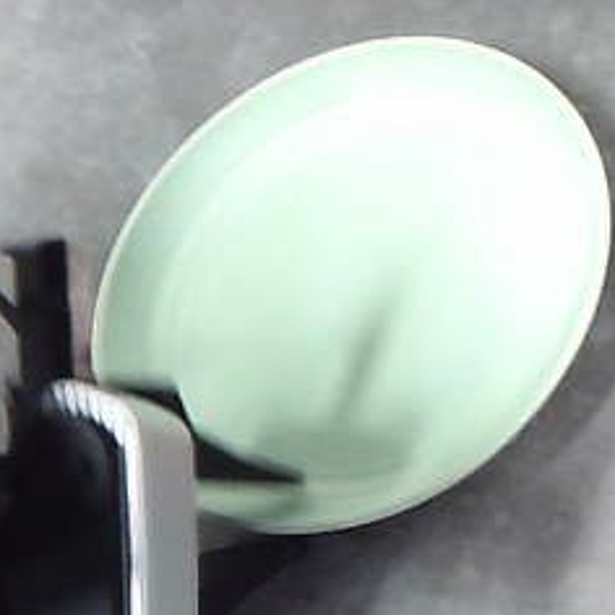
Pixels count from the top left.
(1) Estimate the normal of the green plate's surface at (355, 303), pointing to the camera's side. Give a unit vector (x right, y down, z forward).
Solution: [-0.49, -0.47, -0.74]
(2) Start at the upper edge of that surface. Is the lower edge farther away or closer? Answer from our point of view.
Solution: Closer.
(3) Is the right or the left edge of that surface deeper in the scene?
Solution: The left edge.
